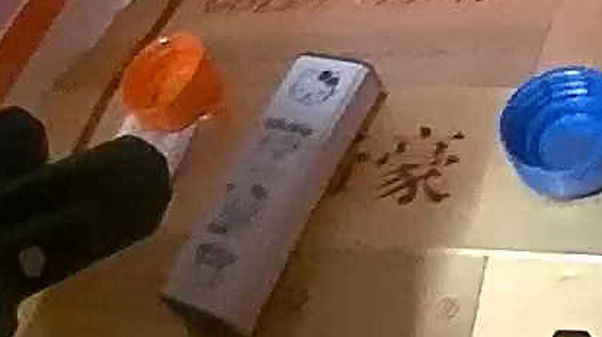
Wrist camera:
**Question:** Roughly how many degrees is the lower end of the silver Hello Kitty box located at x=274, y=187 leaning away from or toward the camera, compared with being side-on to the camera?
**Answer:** toward by 20 degrees

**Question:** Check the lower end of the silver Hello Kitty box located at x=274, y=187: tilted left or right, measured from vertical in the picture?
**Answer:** left

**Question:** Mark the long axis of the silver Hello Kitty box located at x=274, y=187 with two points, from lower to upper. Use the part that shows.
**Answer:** x=204, y=327 and x=351, y=51

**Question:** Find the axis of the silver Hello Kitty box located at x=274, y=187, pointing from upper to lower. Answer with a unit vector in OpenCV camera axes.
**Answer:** [-0.46, 0.81, -0.36]

